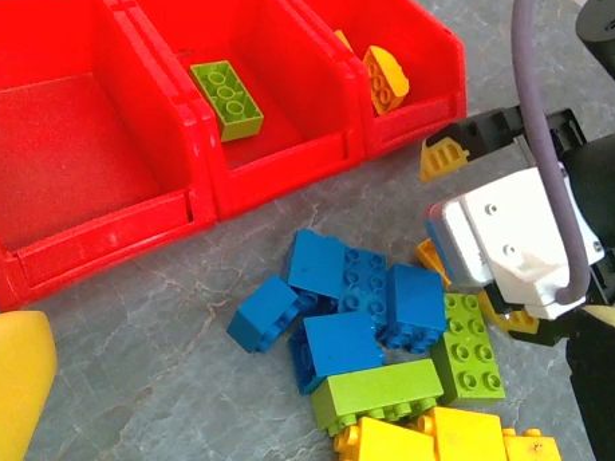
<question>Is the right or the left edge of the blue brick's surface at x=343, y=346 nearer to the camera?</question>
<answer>left</answer>
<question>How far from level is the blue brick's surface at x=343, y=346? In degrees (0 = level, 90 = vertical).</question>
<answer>2°</answer>
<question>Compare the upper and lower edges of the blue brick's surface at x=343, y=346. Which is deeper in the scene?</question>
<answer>upper</answer>
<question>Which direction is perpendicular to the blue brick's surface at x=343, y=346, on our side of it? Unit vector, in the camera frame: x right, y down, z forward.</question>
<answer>(0.28, -0.50, -0.82)</answer>
